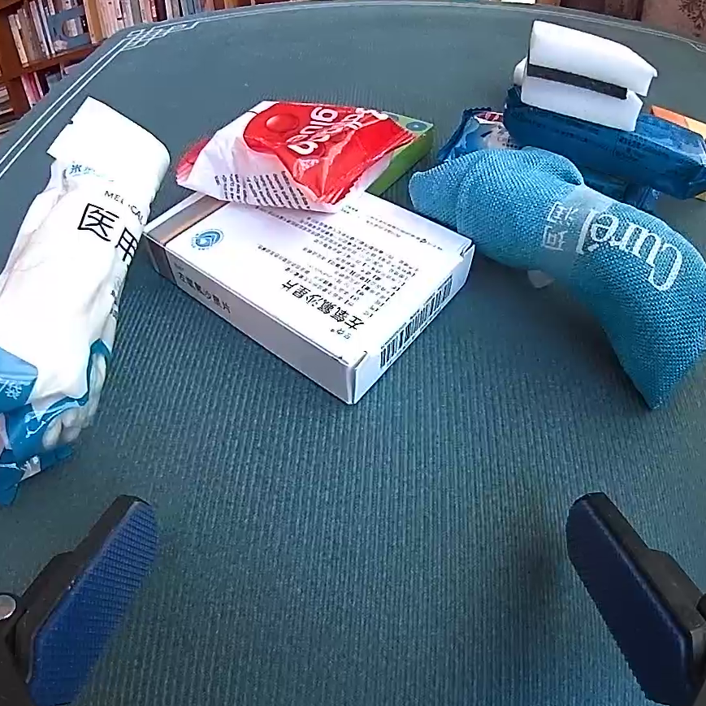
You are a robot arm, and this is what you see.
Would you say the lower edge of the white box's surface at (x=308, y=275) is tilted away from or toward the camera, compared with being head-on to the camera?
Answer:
Toward
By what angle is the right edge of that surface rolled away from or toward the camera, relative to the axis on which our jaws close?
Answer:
2° toward
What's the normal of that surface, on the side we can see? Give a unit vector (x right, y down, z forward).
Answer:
x=-0.04, y=-0.61, z=-0.79
